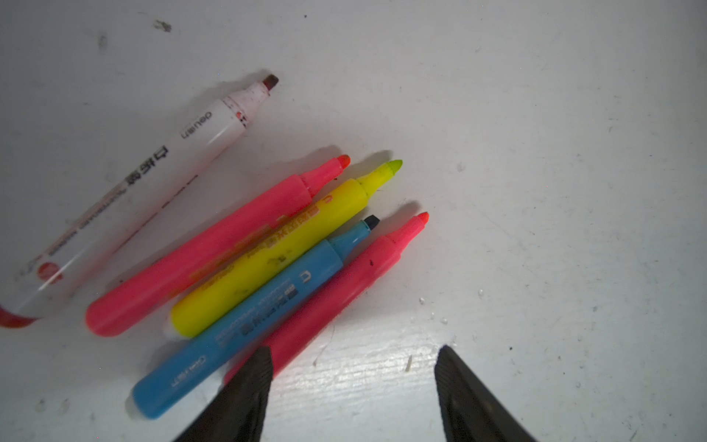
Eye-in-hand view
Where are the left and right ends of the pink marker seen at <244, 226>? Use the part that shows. <88, 327> and <349, 157>
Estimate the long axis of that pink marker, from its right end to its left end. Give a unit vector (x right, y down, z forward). [-0.81, 0.55, -0.20]
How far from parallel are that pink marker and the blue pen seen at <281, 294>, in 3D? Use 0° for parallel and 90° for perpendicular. 3°
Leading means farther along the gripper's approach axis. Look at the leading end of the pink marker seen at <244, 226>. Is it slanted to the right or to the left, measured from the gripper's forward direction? To the right
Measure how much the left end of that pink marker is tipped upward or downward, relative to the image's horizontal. Downward by 33°
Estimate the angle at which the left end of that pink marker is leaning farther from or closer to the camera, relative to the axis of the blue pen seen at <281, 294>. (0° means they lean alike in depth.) 0°
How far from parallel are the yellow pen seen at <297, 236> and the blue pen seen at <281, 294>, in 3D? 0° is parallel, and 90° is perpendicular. 1°
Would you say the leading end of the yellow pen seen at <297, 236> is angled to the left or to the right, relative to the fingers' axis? To the right
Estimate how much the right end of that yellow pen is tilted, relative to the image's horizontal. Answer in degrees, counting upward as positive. 37
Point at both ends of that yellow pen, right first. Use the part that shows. <400, 159> and <165, 333>
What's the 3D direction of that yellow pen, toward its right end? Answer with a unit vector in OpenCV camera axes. [0.79, -0.57, 0.21]
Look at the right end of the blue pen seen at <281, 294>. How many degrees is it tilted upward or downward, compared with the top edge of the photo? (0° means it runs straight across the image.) Upward by 39°
